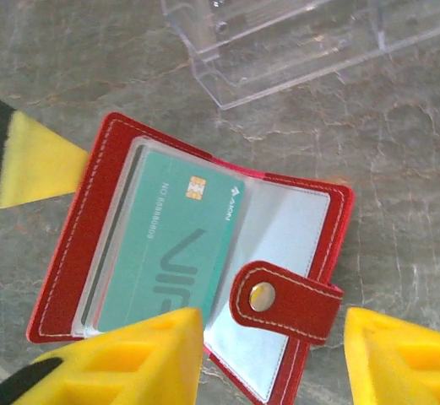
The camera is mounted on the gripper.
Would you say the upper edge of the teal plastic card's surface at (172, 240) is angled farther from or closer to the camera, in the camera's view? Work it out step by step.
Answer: Normal (right, down, forward): [0.40, 0.14, -0.91]
Result: Closer.
